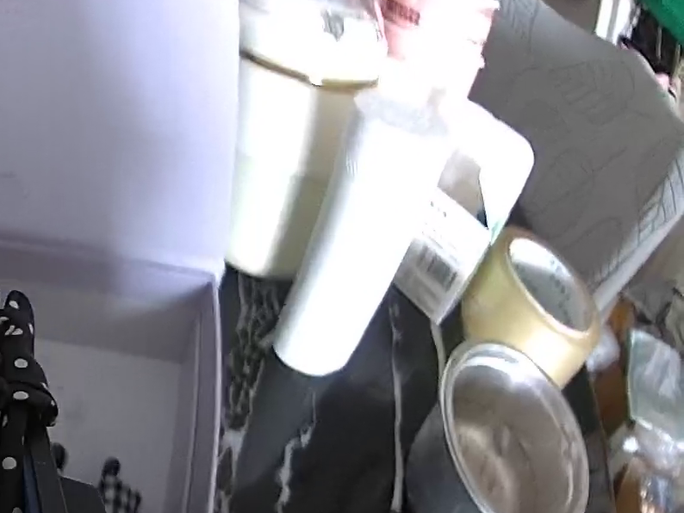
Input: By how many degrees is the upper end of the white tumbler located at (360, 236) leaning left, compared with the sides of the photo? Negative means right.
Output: -21
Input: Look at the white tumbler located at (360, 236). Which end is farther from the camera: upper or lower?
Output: Lower
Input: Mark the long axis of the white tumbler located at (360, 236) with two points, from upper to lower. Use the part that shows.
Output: (405, 94) and (299, 372)
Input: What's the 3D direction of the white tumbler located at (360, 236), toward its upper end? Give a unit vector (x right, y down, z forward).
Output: [0.33, -0.75, -0.57]
